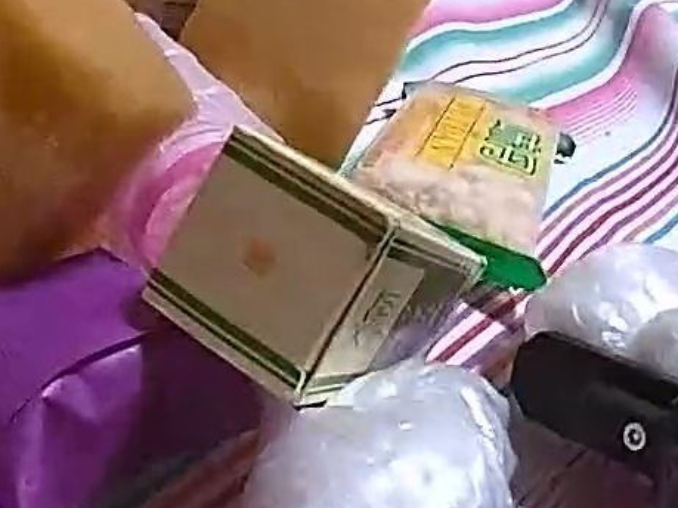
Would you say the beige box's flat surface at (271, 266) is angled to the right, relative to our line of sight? no
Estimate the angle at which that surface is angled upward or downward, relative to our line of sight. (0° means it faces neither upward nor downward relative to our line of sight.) 0 degrees
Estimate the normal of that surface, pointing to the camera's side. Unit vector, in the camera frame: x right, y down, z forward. (-0.31, -0.02, -0.95)
